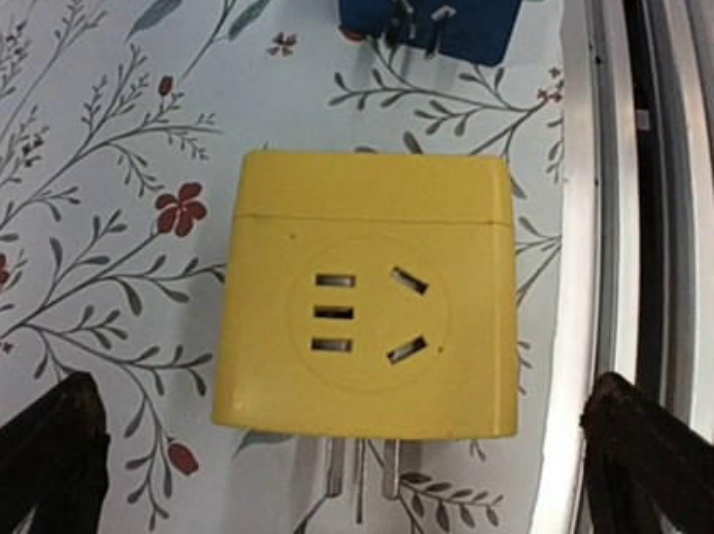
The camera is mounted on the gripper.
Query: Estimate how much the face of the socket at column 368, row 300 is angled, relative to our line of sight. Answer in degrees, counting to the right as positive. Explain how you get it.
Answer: Normal (right, down, forward): (-0.04, -0.25, -0.97)
Result: -1
